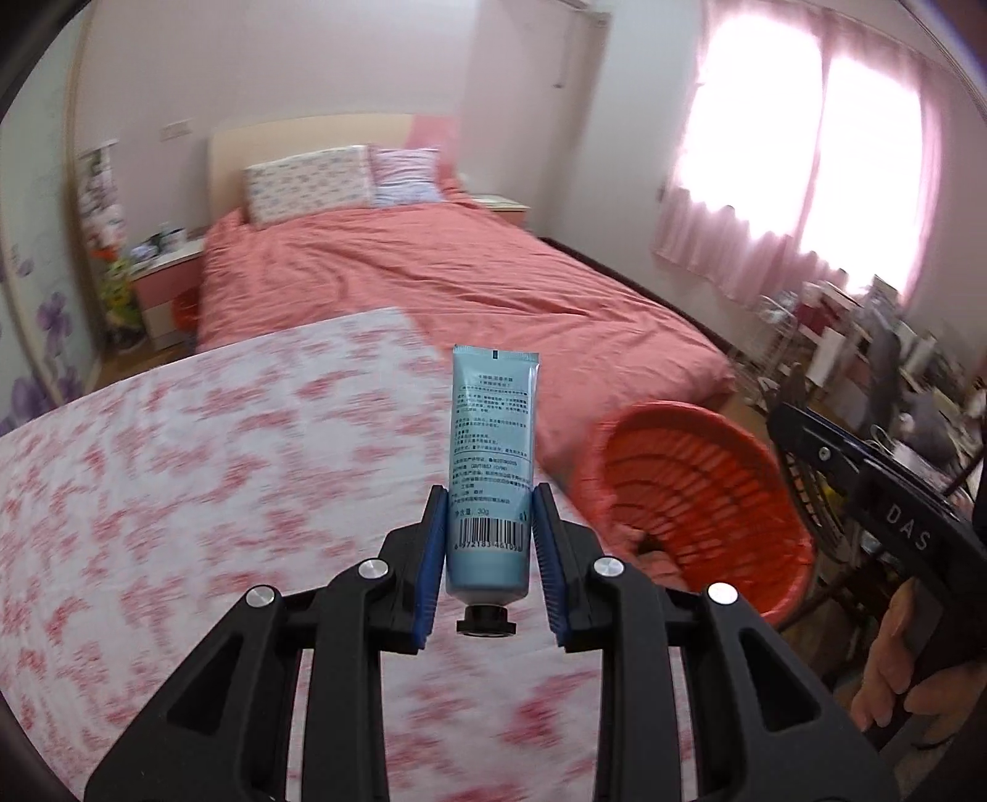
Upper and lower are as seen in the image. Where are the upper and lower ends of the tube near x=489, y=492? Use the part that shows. x=499, y=347 and x=480, y=636
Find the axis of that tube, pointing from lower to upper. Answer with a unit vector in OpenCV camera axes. [0.05, -0.79, 0.60]
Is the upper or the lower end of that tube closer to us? The lower end
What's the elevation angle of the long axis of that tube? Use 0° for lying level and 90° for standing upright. 12 deg
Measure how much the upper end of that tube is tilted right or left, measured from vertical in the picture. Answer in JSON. {"direction": "right", "degrees": 4}
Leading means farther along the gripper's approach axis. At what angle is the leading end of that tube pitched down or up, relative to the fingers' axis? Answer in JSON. {"direction": "up", "degrees": 38}
